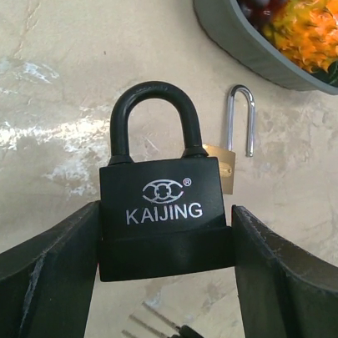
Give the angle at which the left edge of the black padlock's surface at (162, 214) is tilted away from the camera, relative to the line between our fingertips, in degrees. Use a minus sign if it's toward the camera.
-1
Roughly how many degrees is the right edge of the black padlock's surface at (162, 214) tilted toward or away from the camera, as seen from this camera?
2° toward the camera.
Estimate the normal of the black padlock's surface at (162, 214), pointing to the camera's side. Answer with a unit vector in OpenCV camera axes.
[-0.01, -0.23, -0.97]
